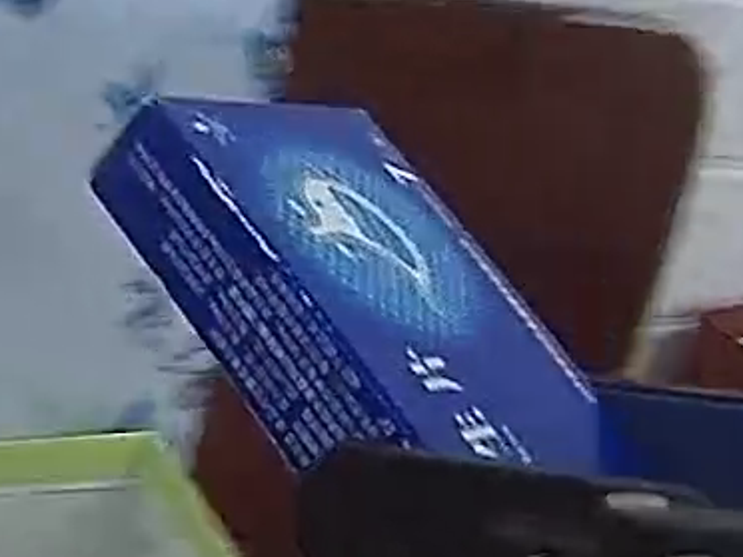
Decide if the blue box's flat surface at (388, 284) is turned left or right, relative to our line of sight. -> right
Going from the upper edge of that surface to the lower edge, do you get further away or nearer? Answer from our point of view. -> nearer
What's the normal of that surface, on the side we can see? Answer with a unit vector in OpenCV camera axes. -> [0.55, -0.63, -0.55]
